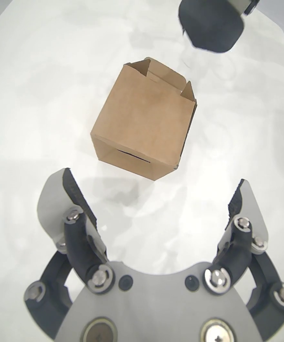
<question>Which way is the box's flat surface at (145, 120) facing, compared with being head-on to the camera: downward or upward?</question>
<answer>up</answer>
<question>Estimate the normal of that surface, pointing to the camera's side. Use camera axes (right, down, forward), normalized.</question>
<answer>[0.19, -0.20, -0.96]</answer>
